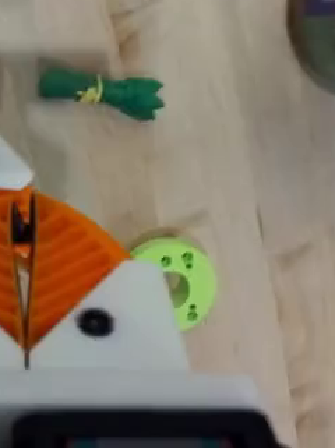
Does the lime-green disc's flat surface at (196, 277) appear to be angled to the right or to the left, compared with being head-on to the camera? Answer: right
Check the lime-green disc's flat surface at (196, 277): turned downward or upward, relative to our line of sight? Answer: down
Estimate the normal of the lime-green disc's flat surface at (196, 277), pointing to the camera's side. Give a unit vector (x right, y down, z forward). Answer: (0.38, 0.28, -0.88)
